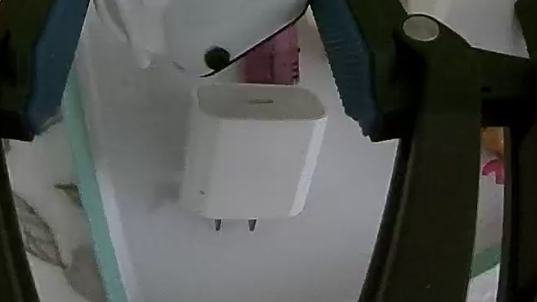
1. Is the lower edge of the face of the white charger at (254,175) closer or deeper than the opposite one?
deeper
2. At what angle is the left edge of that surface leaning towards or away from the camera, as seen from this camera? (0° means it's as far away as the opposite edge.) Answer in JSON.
{"direction": "towards", "degrees": 14}
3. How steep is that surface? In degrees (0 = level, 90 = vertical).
9°
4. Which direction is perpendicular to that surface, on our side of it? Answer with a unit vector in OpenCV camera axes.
[0.24, 0.40, -0.88]
